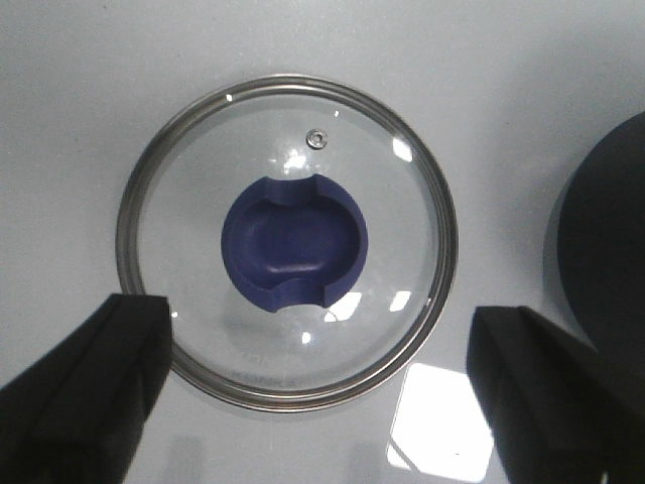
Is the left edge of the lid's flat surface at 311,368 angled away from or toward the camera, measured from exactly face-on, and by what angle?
4° toward
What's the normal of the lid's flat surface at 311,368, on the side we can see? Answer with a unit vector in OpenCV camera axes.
x=0.08, y=0.02, z=-1.00
